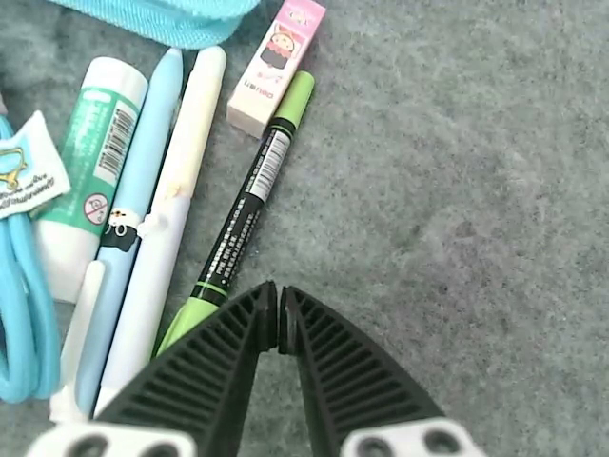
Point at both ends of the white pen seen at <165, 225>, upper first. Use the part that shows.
<213, 44> and <113, 417>
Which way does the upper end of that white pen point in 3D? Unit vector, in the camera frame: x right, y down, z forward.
x=0.17, y=-0.95, z=0.26
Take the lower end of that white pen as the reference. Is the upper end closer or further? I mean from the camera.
further
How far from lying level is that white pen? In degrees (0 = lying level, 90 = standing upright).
2°
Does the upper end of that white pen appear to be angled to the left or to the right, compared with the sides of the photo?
to the right
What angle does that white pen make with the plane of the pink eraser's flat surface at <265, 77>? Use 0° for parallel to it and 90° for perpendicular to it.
1°
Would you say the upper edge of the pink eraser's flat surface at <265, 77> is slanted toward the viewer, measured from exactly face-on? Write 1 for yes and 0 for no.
0
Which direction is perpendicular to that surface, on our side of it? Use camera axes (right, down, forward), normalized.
x=0.20, y=-0.20, z=-0.96
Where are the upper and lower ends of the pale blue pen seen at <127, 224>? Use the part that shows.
<171, 47> and <79, 415>
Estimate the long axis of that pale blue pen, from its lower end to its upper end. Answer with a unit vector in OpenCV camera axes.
x=0.12, y=-0.95, z=0.28
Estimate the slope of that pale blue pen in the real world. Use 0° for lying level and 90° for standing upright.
0°
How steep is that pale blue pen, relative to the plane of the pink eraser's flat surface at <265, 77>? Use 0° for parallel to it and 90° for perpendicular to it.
3°
